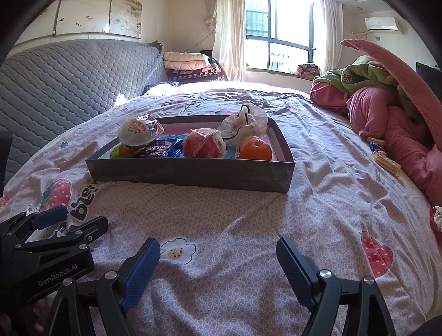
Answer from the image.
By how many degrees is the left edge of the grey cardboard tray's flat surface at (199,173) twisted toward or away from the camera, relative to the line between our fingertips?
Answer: 9 degrees away
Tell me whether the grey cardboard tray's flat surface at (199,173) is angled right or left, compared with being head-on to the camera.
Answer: left
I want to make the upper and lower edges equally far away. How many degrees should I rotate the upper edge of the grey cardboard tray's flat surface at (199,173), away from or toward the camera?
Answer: turn it 33 degrees away from the camera
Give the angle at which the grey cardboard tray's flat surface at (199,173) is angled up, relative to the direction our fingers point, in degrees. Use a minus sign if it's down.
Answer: -24
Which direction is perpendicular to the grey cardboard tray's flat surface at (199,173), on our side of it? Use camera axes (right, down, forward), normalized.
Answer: (-0.14, 0.50, -0.86)
